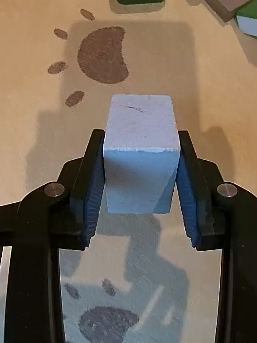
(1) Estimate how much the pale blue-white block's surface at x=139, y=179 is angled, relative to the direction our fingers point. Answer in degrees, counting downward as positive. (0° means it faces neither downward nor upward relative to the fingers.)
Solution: 11
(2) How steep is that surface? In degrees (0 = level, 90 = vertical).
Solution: 49 degrees
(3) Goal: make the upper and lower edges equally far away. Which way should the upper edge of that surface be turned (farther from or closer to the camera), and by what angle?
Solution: turn it farther from the camera by 50 degrees
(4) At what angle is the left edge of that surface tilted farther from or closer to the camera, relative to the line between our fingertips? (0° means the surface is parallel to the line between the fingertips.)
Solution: farther from the camera by 3 degrees
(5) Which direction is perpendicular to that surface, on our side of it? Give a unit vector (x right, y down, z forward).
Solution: (-0.07, 0.75, -0.66)
